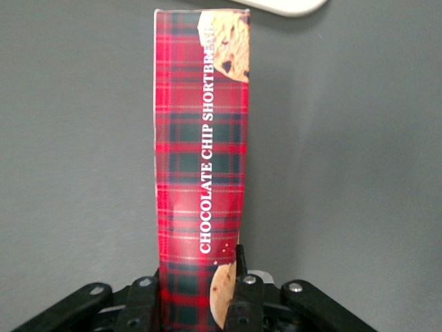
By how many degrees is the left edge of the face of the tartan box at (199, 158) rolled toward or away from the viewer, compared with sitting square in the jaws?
Away by 3°
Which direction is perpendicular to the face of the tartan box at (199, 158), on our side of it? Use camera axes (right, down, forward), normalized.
x=-0.05, y=0.05, z=-1.00
